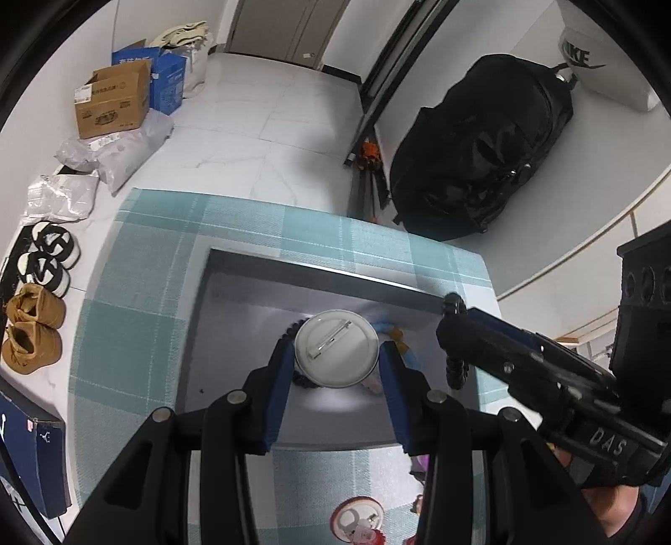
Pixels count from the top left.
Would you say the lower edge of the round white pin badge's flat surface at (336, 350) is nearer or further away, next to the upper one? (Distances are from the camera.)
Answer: Nearer
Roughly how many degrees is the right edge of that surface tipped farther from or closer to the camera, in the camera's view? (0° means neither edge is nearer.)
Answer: 0 deg
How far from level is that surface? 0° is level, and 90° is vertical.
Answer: 23 deg
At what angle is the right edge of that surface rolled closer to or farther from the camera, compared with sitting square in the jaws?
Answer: 2 deg closer to the camera
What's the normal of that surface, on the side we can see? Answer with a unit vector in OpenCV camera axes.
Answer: [-0.01, -0.50, -0.86]
